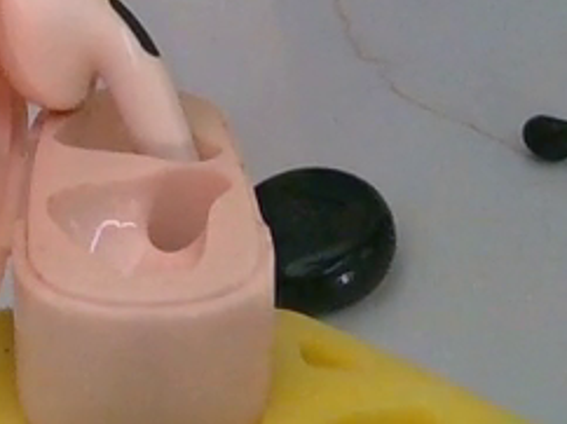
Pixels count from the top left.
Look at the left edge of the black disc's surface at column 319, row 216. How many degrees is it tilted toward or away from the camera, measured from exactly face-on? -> away by 8°
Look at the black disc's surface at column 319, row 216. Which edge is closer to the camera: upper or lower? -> lower
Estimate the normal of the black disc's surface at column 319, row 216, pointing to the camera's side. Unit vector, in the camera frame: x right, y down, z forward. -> (-0.12, -0.70, -0.71)
